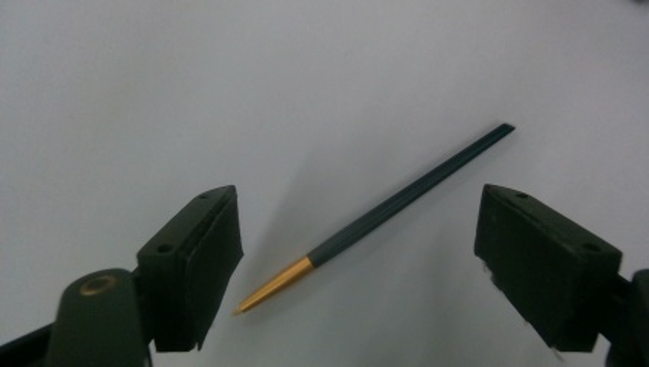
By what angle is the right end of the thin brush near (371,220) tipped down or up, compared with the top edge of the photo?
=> Up by 34 degrees
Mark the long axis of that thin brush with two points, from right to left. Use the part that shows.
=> (511,125) and (236,311)
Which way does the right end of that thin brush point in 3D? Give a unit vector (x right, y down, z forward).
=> (0.83, -0.55, 0.06)
